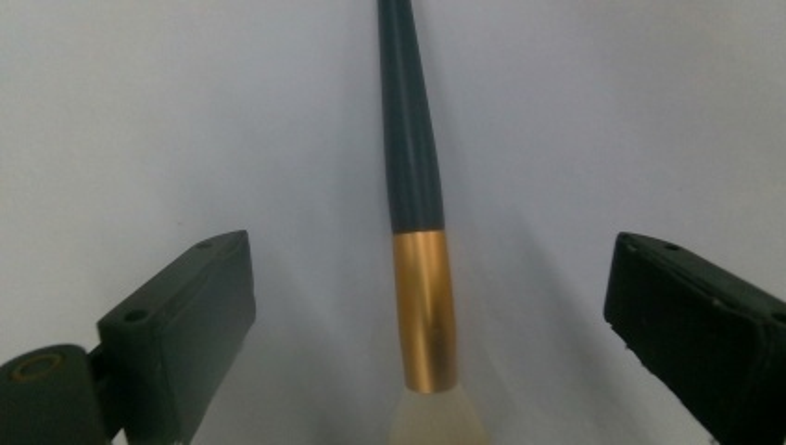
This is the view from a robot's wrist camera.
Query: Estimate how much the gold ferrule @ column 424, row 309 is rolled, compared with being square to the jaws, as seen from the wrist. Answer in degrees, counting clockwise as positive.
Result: -6
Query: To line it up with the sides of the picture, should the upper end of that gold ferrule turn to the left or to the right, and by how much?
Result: turn it 5 deg to the right
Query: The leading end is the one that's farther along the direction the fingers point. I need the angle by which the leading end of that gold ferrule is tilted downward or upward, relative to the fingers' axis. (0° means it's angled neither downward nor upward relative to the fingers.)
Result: 68 deg upward
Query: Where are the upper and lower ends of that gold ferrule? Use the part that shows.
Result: column 417, row 232 and column 431, row 391
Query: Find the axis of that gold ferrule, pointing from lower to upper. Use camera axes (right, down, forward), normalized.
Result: [-0.09, -0.99, 0.07]
